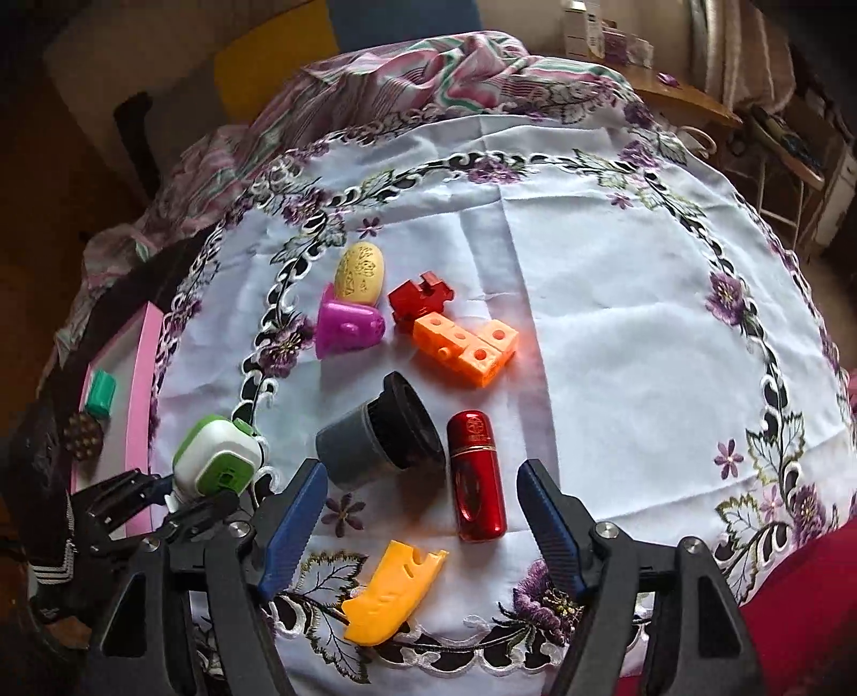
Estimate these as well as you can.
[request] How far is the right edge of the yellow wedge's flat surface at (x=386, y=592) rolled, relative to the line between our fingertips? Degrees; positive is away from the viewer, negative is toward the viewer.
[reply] -11
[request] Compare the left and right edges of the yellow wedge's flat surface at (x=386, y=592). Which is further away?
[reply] the left edge
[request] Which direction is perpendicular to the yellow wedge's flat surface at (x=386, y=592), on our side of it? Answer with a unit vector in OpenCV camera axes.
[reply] (-0.16, -0.65, -0.74)
